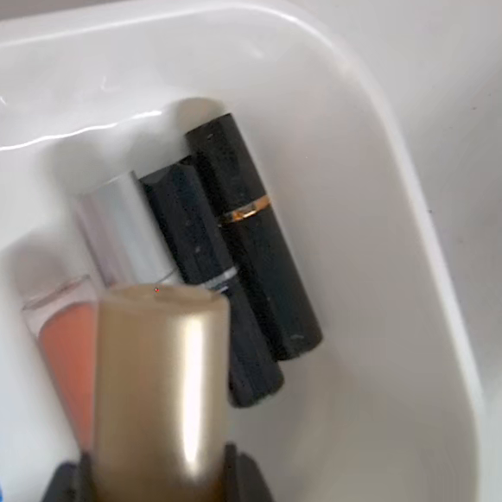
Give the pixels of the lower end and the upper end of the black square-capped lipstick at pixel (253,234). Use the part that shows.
(301,354) and (208,122)

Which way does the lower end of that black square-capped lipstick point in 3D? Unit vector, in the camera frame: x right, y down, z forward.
[0.38, 0.91, 0.17]

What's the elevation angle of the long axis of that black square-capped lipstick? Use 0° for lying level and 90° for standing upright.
1°

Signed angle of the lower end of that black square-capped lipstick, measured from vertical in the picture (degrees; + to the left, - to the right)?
-22

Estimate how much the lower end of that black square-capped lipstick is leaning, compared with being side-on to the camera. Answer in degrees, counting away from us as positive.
9

